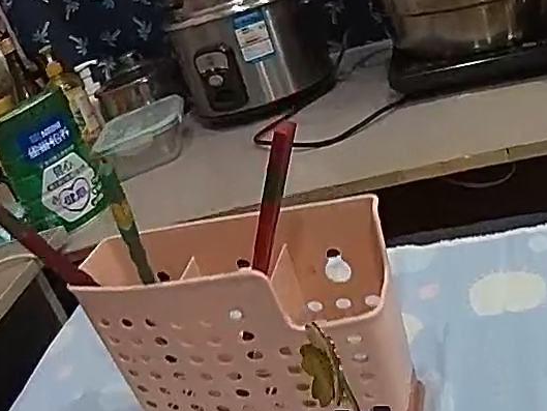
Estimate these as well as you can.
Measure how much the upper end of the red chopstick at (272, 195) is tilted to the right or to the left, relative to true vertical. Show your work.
Ends: upper (287, 119); lower (258, 272)
Axis, lower to upper (right, down, forward): x=0.15, y=-0.81, z=-0.56
Up: x=-0.32, y=-0.85, z=-0.41
Result: To the right by 26 degrees.
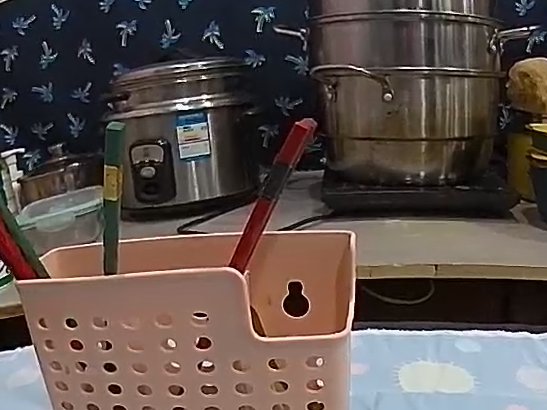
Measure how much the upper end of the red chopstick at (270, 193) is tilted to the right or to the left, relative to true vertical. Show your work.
Ends: upper (307, 117); lower (235, 270)
Axis, lower to upper (right, down, forward): x=0.38, y=-0.86, z=-0.34
Up: x=-0.08, y=-0.97, z=-0.22
Result: To the right by 27 degrees.
